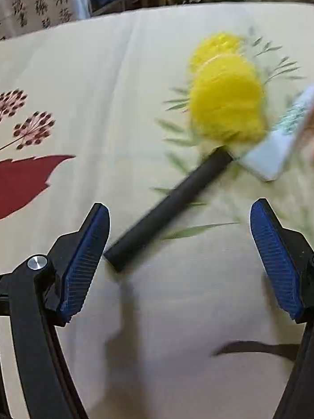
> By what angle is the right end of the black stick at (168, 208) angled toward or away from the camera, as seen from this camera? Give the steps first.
Ends: right (227, 151); left (108, 263)
Axis, left to right (right, down, forward): [0.71, -0.66, 0.25]
Result: 18° away
